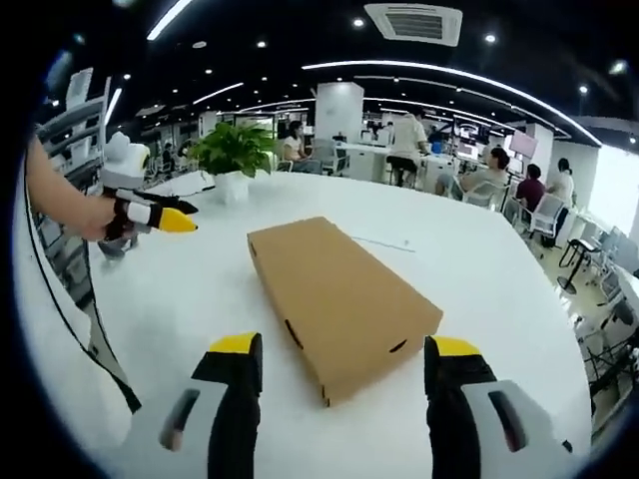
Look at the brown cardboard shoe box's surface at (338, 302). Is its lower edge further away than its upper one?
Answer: no
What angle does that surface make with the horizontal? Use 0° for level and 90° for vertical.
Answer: 1°
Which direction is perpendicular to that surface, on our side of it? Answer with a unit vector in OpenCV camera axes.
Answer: x=0.00, y=-0.87, z=-0.49
